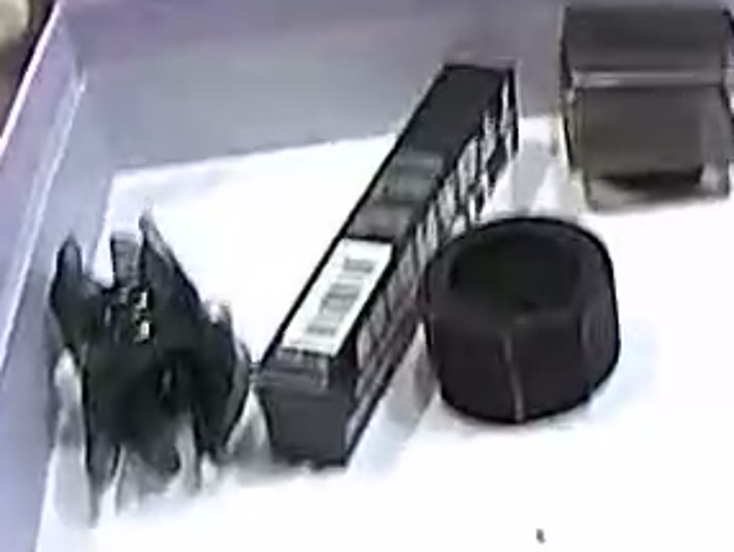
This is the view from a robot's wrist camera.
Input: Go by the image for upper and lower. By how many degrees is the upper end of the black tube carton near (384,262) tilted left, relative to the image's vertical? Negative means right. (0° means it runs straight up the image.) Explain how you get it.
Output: Ends: upper (497,66); lower (279,461)
Result: -29
